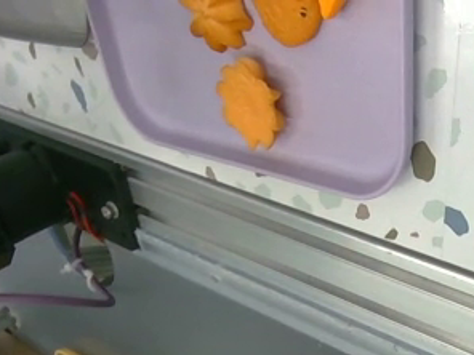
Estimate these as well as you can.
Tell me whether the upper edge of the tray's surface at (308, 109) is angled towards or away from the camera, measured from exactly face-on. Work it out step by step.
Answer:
Normal (right, down, forward): (-0.70, 0.38, -0.60)
Result: Towards.
